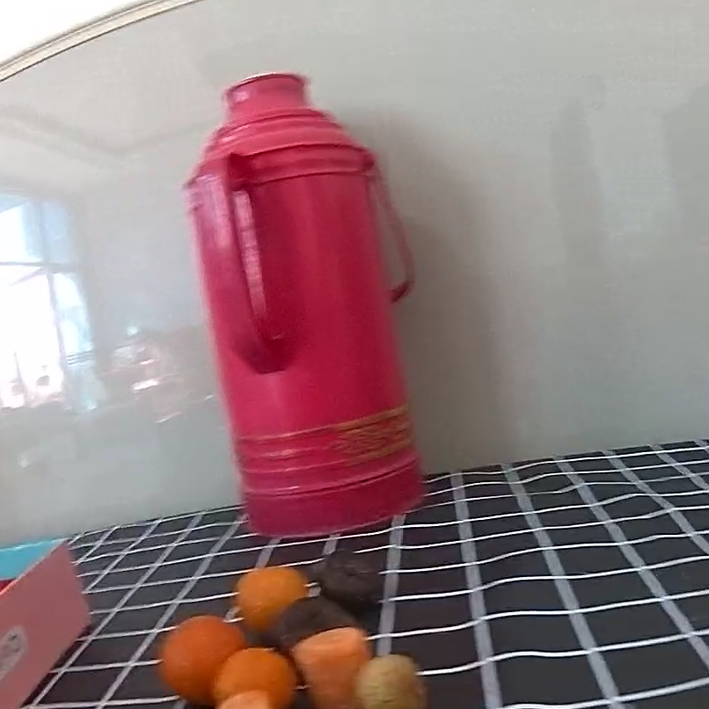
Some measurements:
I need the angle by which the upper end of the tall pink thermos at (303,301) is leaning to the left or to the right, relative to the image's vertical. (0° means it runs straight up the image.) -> Left by 7°
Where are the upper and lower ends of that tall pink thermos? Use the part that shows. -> (278,72) and (336,534)
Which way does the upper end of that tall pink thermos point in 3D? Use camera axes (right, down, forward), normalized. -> [-0.12, -0.99, -0.07]
